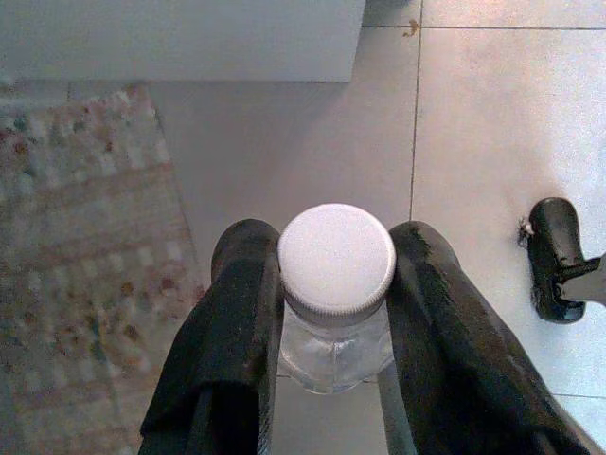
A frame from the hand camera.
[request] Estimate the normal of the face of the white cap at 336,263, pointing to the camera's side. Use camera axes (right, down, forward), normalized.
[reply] [-0.05, -0.34, -0.94]
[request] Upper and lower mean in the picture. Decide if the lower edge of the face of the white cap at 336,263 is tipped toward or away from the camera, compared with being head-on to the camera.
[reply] Toward
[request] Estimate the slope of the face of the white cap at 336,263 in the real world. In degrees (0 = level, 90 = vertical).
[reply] 25 degrees
